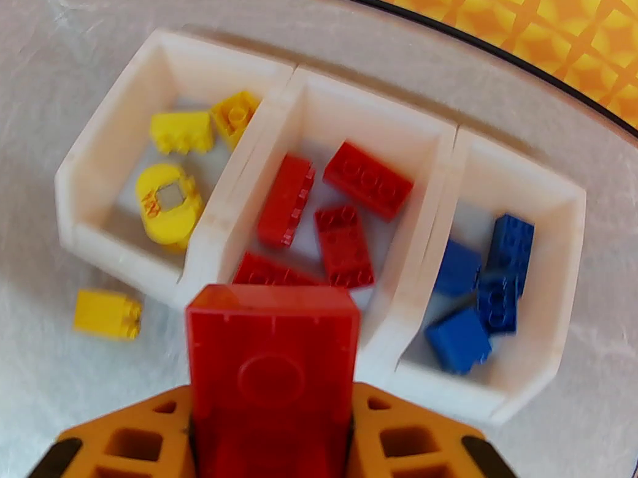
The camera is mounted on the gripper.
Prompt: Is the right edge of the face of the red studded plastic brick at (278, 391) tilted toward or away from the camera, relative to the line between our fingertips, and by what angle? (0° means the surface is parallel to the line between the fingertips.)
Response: 0°

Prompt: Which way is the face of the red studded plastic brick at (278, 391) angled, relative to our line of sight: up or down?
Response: Down

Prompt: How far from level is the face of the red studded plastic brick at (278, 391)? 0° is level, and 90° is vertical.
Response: 25°

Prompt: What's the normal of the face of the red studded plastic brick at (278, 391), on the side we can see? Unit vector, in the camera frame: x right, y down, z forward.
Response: x=0.13, y=0.16, z=-0.98

